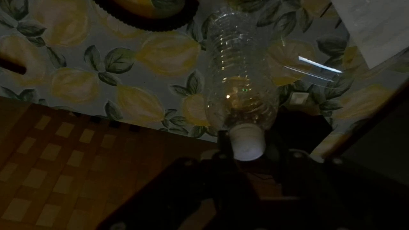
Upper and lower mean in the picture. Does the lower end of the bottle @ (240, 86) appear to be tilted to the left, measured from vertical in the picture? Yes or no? No.
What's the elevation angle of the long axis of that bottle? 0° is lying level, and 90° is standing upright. 82 deg.
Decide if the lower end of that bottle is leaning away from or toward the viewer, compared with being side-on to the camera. Toward.
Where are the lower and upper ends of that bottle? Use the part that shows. (251, 160) and (229, 6)
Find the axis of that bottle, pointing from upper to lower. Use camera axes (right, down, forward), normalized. (0.01, 0.78, -0.62)
